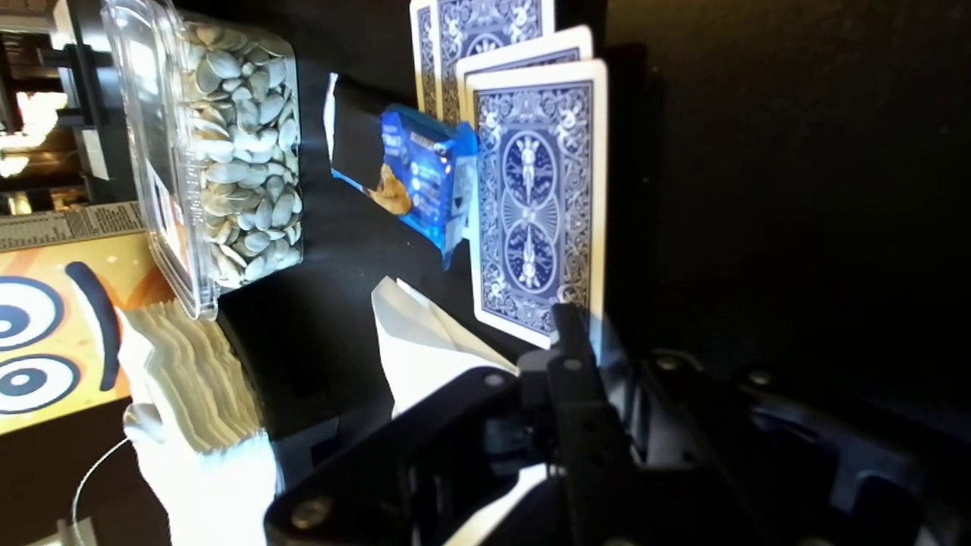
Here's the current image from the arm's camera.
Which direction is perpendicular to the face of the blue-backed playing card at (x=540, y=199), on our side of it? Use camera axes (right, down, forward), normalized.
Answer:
x=-0.77, y=0.21, z=-0.60
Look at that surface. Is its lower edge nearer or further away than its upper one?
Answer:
Further away
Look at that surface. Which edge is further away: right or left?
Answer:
The left edge
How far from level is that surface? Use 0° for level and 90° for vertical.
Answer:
1 degree
